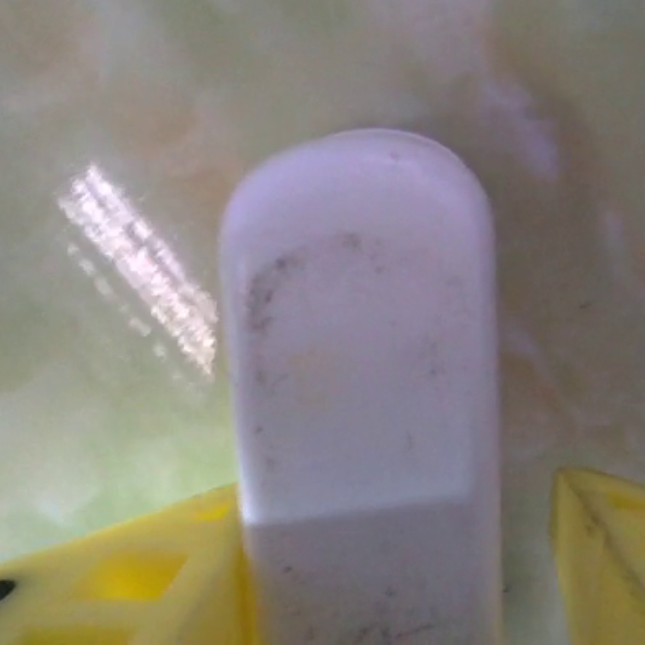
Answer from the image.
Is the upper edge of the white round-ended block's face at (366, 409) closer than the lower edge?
Yes
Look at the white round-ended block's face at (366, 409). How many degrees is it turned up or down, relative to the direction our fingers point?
17 deg up
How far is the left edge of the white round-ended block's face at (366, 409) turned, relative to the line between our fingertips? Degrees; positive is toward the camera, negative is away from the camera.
4
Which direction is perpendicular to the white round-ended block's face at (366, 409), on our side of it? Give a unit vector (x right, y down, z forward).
x=-0.06, y=0.24, z=-0.97
